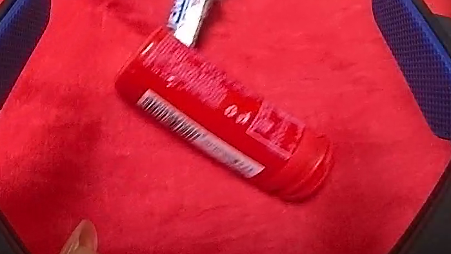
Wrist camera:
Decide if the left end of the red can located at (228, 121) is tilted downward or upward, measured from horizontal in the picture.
upward
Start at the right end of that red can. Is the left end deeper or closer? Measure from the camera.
closer
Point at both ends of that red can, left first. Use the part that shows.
(135, 53) and (325, 178)
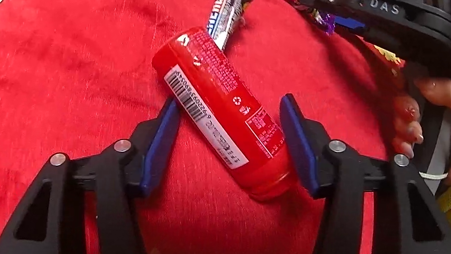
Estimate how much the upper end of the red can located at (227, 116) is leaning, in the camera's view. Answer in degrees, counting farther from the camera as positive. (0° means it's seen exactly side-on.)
-6
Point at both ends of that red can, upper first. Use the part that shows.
(177, 35) and (281, 193)
